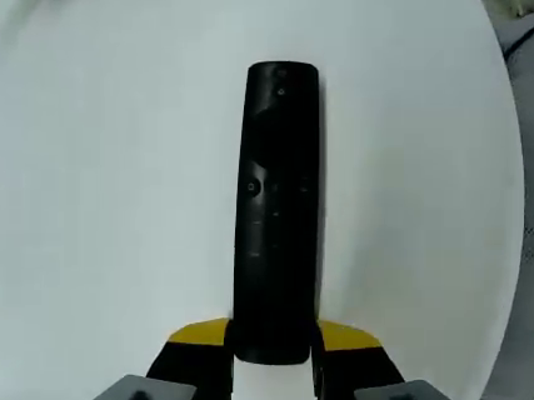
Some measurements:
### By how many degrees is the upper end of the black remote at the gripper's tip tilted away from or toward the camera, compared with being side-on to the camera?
away by 3 deg

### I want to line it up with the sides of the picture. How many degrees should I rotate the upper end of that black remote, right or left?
turn it left by 3 deg

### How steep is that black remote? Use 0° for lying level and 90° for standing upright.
1 deg

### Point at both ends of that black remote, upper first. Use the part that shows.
x=283, y=61 and x=270, y=364

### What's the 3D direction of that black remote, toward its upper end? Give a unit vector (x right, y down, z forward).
(0.05, -1.00, 0.09)

